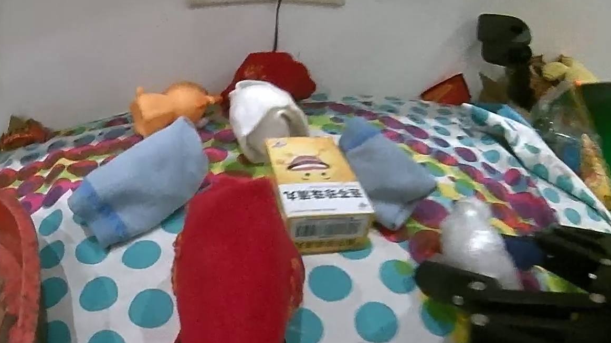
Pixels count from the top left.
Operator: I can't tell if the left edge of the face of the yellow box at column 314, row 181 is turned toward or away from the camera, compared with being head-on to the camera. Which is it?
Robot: Toward.
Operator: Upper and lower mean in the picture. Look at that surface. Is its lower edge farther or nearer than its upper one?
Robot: Nearer.
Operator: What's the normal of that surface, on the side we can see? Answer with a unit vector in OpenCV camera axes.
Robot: (0.08, -0.83, -0.56)
